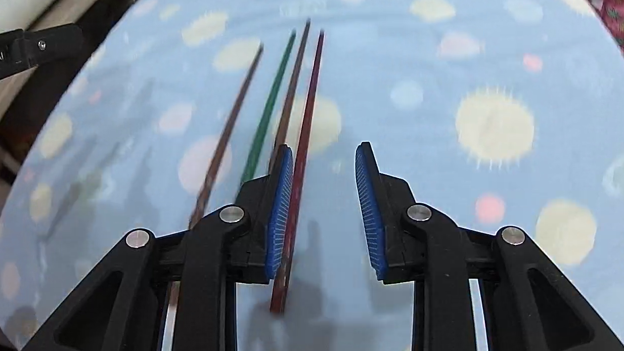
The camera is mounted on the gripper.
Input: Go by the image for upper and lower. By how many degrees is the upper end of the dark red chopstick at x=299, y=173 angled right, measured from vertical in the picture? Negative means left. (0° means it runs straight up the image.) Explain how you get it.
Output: Ends: upper x=321, y=30; lower x=278, y=313
Result: 9
